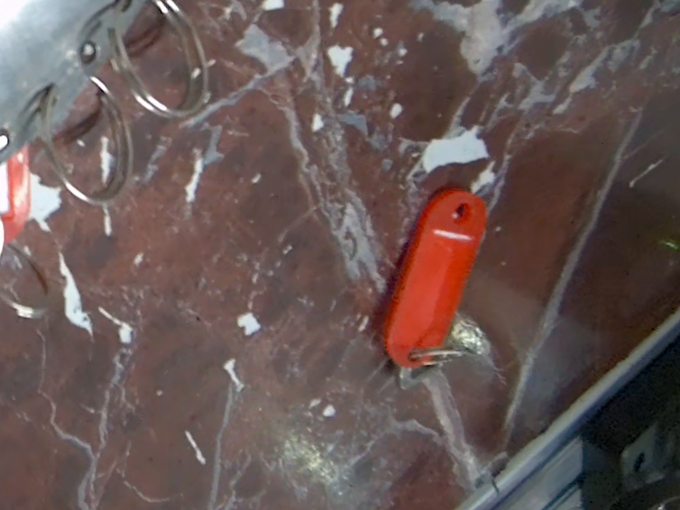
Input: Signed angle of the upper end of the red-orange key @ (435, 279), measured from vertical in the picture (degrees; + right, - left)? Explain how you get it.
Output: Ends: upper (468, 191); lower (403, 367)
Result: 20
